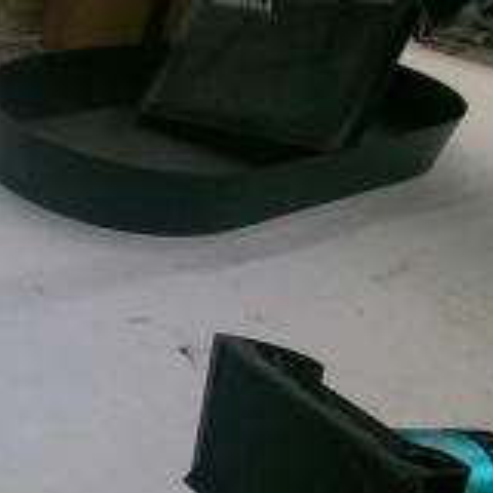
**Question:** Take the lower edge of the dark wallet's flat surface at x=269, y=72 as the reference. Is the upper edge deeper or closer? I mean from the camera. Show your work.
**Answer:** Normal (right, down, forward): [-0.06, -0.13, -0.99]
Result: deeper

